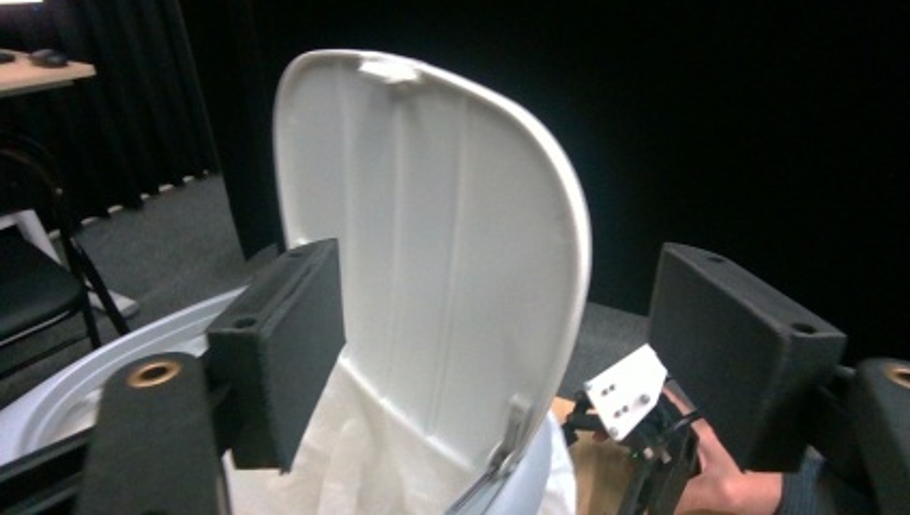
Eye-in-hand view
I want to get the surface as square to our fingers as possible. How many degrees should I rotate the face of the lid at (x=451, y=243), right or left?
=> Turn it 43° right.
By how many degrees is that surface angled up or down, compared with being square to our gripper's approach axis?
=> 8° down.
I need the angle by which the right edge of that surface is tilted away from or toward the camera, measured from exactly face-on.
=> 46° toward.
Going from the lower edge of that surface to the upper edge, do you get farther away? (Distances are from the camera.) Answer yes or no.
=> No.
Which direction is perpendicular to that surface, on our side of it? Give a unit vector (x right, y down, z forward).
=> x=-0.68, y=0.32, z=-0.66
